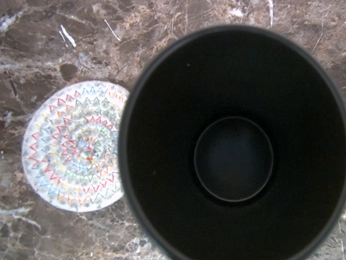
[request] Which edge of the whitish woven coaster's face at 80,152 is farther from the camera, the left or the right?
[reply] Left.
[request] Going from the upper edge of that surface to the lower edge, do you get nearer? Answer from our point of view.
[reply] Yes.
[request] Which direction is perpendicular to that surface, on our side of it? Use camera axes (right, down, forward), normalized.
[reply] x=-0.31, y=-0.22, z=-0.92
